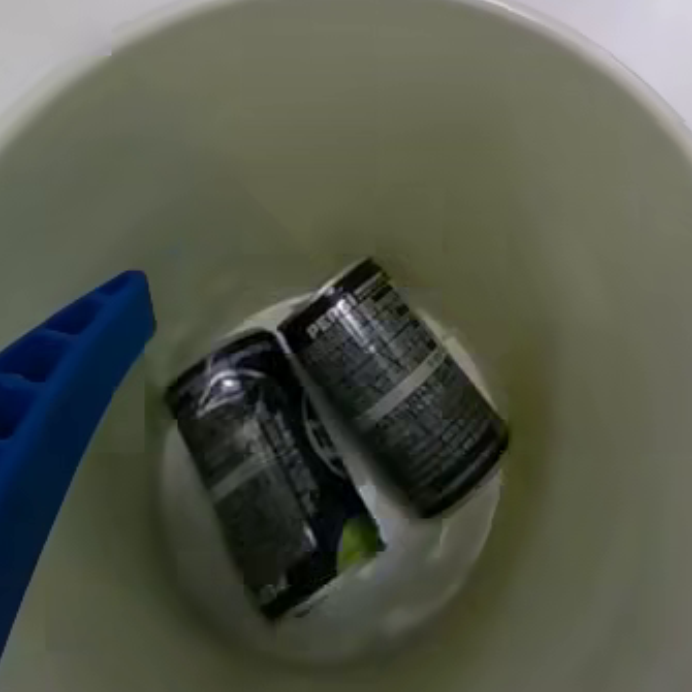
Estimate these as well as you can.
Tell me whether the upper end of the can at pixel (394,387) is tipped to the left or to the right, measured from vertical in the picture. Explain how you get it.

Ends: upper (324,288); lower (470,492)
Result: left

